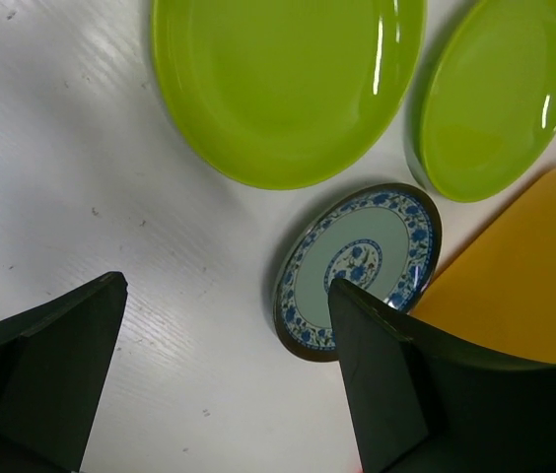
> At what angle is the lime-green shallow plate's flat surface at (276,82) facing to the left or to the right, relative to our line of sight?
28° to the right
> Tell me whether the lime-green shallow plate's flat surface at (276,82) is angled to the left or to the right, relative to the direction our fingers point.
to the right
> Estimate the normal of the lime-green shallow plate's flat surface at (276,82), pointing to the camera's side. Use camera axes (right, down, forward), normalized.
x=0.47, y=0.40, z=-0.79
